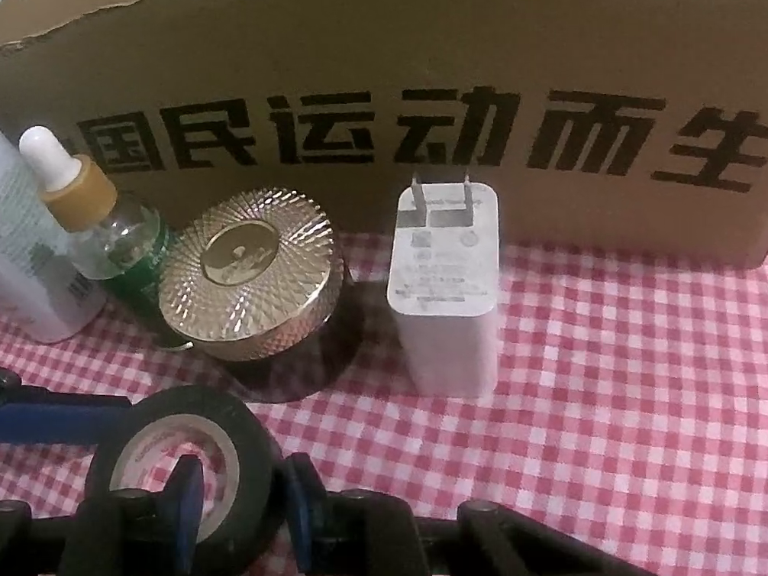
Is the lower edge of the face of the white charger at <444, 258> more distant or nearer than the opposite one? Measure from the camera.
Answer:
nearer
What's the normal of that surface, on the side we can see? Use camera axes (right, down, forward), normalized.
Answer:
(-0.18, -0.51, -0.84)
